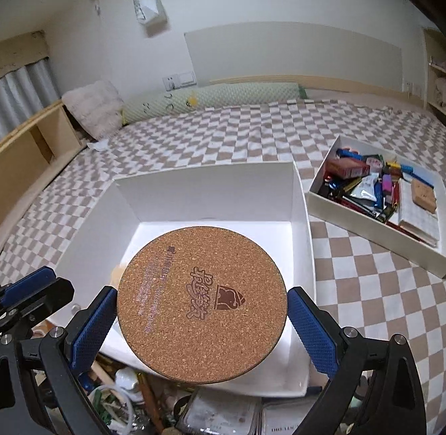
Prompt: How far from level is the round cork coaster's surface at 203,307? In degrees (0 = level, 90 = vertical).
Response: 13 deg

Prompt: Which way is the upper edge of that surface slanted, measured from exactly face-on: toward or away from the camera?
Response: away from the camera

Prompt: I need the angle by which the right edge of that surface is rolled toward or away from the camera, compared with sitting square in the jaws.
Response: 0 deg

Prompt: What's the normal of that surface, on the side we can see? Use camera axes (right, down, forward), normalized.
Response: (0.08, -0.69, -0.72)

